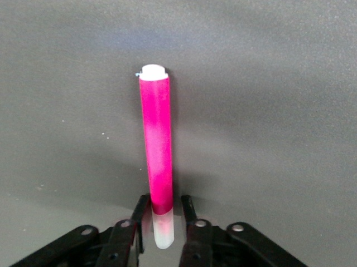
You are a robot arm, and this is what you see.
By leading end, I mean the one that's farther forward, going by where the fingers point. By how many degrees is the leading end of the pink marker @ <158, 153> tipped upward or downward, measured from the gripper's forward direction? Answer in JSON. {"direction": "down", "degrees": 68}
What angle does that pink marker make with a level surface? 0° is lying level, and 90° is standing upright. 1 degree
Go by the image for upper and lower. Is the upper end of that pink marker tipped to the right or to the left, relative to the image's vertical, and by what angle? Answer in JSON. {"direction": "left", "degrees": 4}
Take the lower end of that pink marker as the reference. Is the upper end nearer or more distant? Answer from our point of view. Nearer
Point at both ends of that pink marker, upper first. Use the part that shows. <151, 64> and <165, 248>
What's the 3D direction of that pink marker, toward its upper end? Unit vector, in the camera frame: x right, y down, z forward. (-0.02, -0.89, -0.45)
